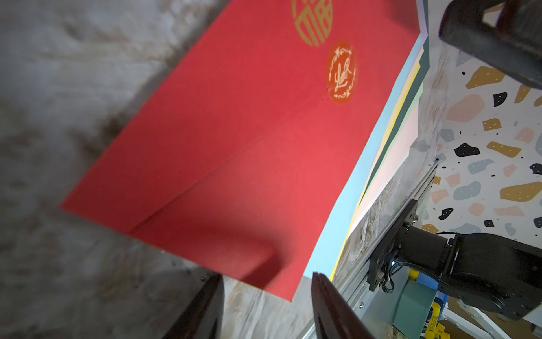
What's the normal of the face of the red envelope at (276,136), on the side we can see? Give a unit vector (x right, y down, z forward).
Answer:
(0.62, 0.14, -0.77)
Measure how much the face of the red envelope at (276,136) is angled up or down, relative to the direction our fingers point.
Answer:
15 deg up.
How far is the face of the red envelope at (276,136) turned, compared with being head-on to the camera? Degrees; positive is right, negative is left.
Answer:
40
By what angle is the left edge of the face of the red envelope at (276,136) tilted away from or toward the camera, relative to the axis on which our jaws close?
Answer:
38 deg toward.
